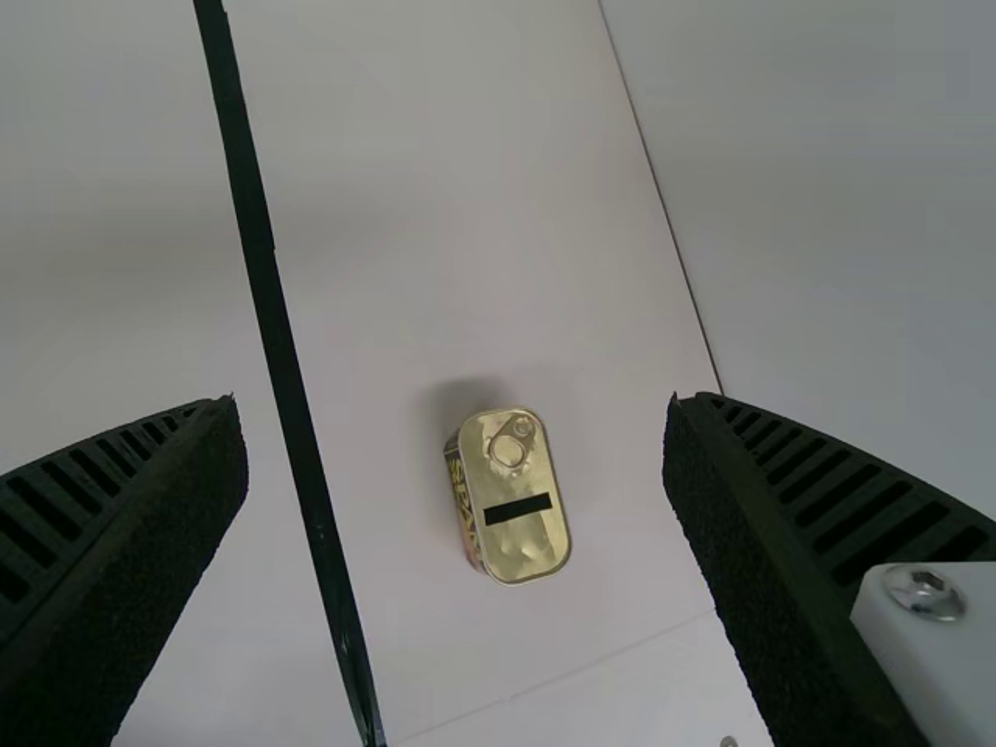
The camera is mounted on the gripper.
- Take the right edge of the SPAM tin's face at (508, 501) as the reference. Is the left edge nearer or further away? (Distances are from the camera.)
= Nearer.
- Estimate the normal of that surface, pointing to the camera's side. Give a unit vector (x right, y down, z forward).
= (0.28, -0.22, -0.93)
